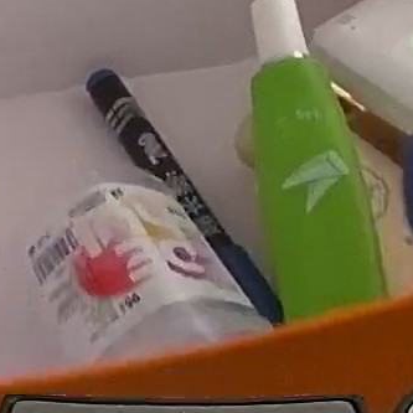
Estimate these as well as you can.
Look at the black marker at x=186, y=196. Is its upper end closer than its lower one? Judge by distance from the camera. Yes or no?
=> No.
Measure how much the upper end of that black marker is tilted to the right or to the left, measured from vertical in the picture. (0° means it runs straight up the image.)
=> To the left by 39°.
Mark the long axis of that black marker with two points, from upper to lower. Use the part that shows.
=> x=90, y=74 and x=285, y=316
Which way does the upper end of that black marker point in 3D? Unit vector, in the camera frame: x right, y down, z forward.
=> (-0.52, -0.64, 0.57)
